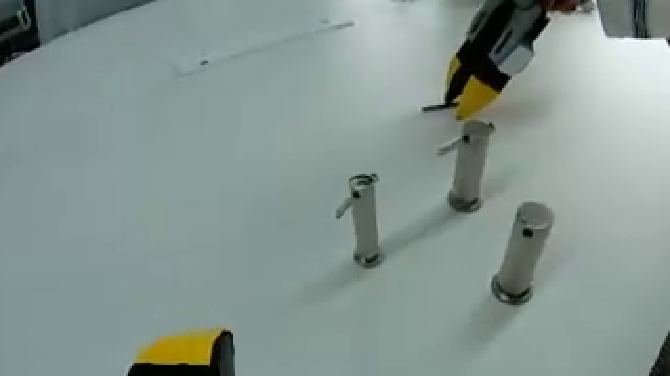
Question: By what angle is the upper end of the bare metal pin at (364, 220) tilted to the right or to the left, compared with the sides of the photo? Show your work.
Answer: Ends: upper (360, 174); lower (369, 266)
Result: 6 degrees to the left

